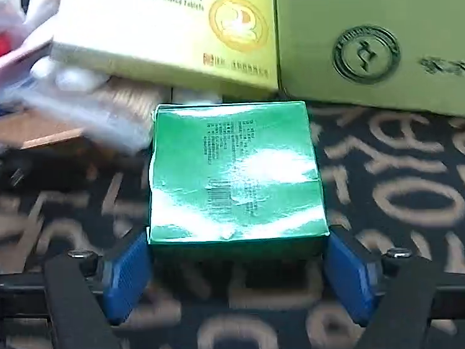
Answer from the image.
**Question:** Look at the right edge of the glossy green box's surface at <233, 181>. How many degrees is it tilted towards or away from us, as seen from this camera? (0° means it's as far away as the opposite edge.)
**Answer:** 3° towards us

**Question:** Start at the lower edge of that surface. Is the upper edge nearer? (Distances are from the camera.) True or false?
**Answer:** false

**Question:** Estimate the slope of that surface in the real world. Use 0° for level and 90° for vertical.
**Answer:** 12°

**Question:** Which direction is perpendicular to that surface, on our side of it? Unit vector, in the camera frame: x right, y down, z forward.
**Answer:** (-0.05, -0.55, -0.84)

